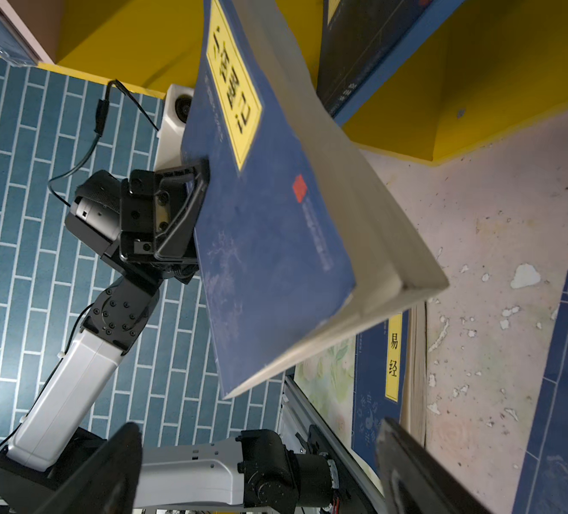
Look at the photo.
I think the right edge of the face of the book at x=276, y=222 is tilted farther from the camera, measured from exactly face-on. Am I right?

nope

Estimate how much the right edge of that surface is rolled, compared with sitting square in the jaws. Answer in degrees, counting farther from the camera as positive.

-66

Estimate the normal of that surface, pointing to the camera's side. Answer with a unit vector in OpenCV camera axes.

(-0.86, 0.00, -0.51)

